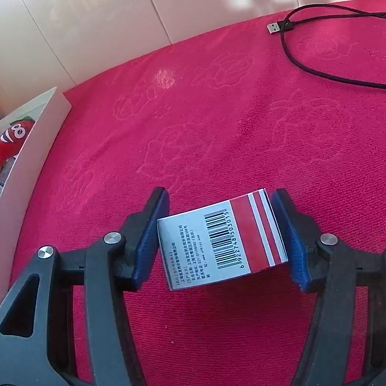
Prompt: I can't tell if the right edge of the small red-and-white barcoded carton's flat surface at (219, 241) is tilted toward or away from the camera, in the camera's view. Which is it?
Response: Toward

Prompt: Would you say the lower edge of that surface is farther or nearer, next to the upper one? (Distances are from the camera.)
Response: Nearer

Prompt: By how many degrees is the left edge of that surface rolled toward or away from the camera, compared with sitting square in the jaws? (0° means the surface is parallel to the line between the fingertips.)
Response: 12 degrees away

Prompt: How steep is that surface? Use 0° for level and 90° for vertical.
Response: 7 degrees

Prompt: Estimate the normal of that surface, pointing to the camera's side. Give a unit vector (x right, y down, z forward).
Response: x=-0.30, y=-0.39, z=-0.87

